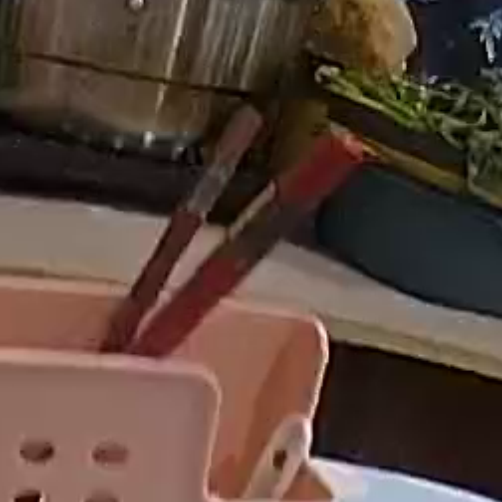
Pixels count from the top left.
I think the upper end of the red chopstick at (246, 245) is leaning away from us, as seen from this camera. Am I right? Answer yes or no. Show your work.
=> Ends: upper (354, 136); lower (140, 358)
Axis, lower to upper (right, down, forward): x=0.62, y=-0.69, z=-0.37
Result: no
